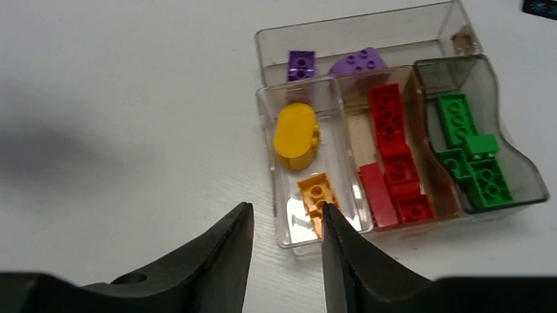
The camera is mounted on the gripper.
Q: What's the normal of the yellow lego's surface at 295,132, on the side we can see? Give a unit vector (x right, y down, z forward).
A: [-0.11, -0.40, -0.91]
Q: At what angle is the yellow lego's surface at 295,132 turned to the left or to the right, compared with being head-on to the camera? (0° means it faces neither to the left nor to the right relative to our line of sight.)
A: Left by 4°
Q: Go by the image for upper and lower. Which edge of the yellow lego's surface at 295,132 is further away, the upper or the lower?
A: Upper
